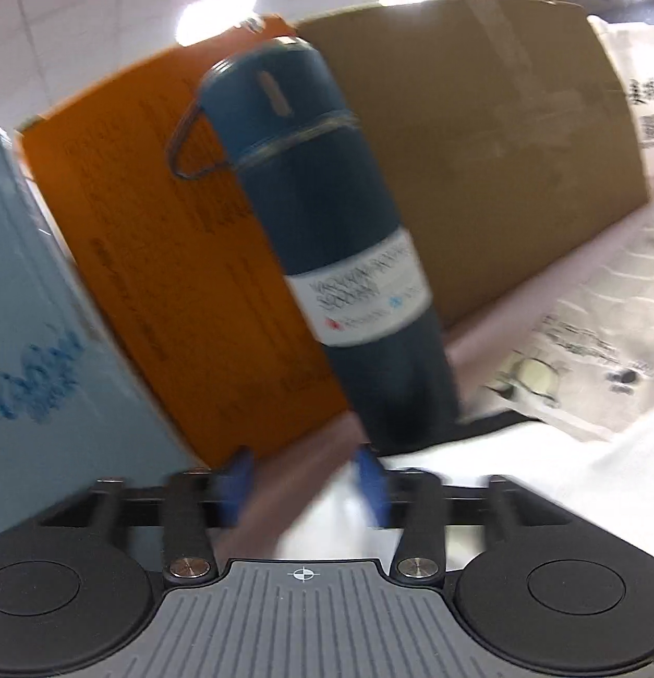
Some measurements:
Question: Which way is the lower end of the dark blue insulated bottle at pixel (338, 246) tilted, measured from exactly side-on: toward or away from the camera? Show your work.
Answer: Ends: lower (421, 450); upper (242, 51)
Axis, upper to lower (right, down, forward): (0.40, 0.84, 0.37)
Result: away from the camera

